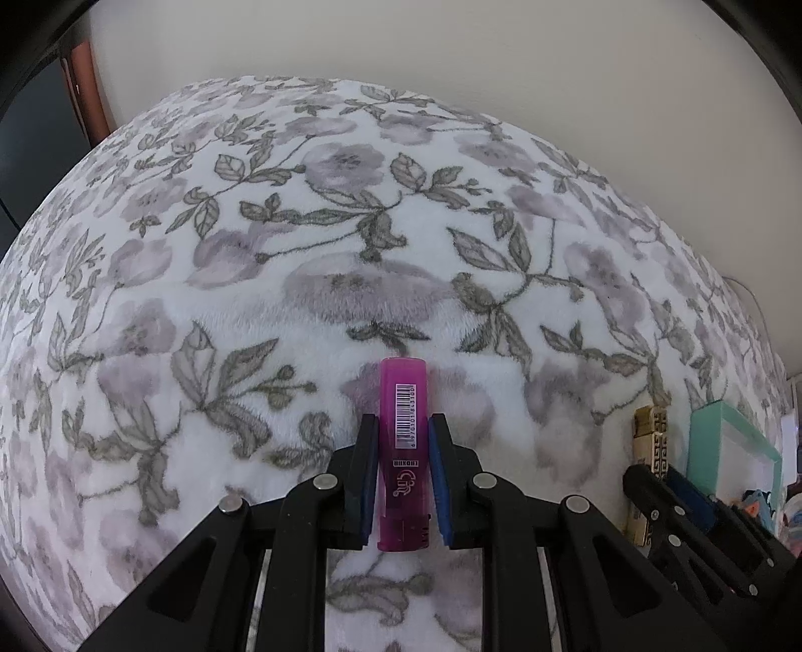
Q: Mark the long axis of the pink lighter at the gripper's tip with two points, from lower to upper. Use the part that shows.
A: (x=403, y=552) and (x=405, y=357)
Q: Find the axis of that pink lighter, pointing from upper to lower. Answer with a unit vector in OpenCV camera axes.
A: [-0.01, 0.91, -0.43]
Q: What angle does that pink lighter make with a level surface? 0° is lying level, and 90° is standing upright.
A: 2 deg
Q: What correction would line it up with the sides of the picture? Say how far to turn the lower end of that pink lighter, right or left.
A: Turn it right by 1 deg
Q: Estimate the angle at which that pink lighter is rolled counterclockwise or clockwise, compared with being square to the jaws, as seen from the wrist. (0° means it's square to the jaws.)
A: Clockwise by 1 deg
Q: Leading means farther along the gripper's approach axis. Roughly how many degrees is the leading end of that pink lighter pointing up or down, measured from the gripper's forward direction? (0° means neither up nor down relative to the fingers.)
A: Up by 53 deg
